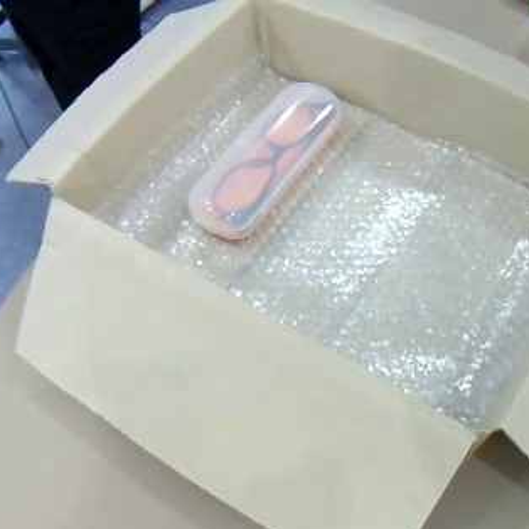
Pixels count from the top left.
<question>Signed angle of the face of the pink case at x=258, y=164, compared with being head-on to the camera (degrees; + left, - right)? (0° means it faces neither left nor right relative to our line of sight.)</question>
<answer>8</answer>
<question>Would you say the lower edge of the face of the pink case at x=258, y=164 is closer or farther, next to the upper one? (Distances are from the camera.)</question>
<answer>Closer</answer>
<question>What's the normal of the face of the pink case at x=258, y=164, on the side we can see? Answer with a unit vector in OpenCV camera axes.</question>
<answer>[-0.11, -0.44, -0.89]</answer>
